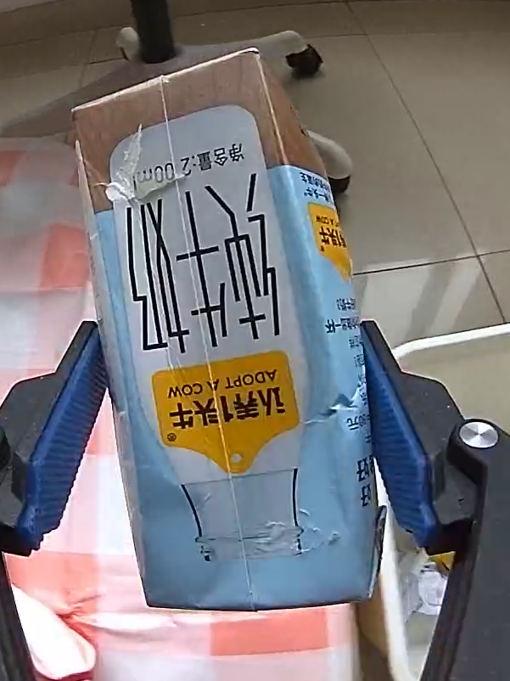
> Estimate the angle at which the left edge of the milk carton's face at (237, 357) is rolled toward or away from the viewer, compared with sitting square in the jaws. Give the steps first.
Normal (right, down, forward): x=-0.19, y=0.05, z=-0.98
Line between the fingertips: x=1.00, y=0.00, z=0.05
Result: 13 degrees away.
